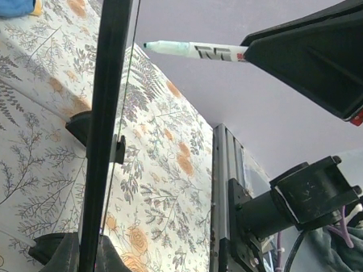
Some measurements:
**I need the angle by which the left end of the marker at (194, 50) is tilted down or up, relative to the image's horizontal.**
up by 5 degrees

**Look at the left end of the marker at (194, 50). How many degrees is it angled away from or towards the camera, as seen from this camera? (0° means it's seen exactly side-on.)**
towards by 6 degrees

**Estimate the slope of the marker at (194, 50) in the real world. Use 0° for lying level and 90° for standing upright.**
39 degrees

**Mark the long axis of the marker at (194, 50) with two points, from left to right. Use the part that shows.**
(143, 45) and (247, 55)

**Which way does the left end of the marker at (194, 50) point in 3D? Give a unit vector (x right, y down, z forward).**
(-0.98, -0.14, -0.11)

